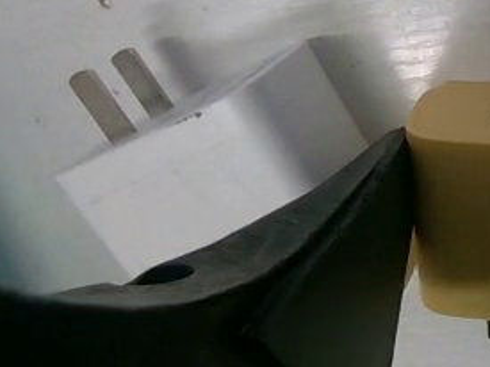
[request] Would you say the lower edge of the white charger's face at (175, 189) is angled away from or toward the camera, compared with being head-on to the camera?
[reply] away
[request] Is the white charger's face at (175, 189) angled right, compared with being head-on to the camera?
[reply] no
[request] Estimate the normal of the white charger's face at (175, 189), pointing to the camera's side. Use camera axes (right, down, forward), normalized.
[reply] (-0.45, 0.49, -0.75)
